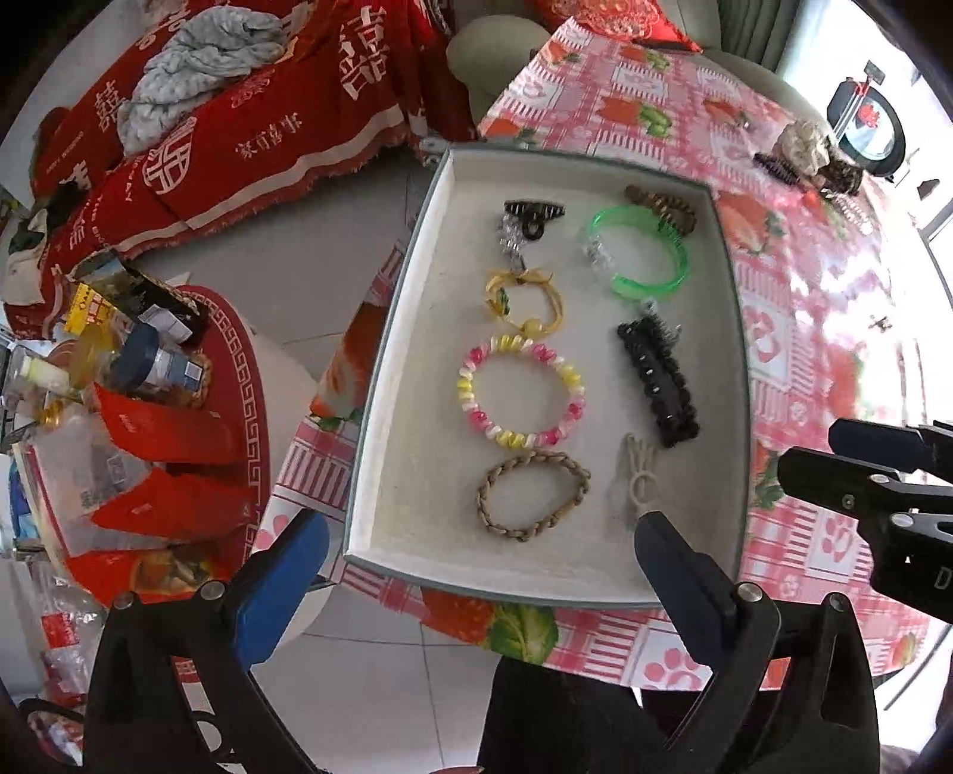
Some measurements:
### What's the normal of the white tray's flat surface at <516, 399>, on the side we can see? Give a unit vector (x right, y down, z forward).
x=-0.11, y=-0.30, z=-0.95

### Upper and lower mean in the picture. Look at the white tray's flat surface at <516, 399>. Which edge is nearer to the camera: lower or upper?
lower

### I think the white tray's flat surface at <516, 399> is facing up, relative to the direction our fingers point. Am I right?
yes

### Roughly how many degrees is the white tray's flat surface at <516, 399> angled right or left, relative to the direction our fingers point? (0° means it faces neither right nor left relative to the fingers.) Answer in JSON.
{"direction": "left", "degrees": 7}

